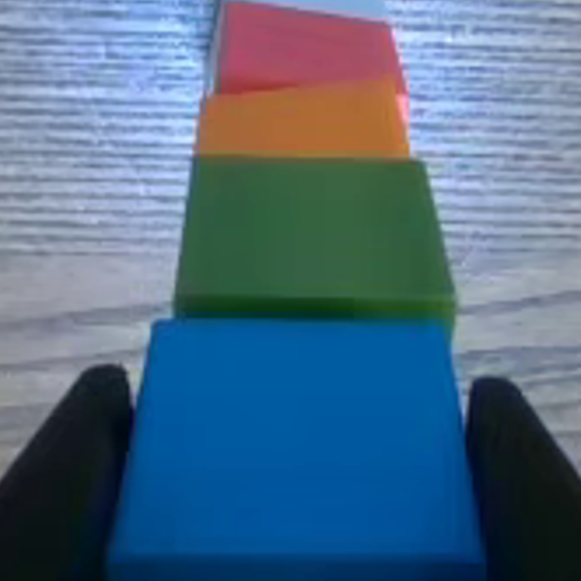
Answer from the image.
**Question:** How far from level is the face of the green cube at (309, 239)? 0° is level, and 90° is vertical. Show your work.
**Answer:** Normal (right, down, forward): [0.01, -0.83, -0.56]
Up: [0.02, 0.56, -0.82]
Result: 90 degrees

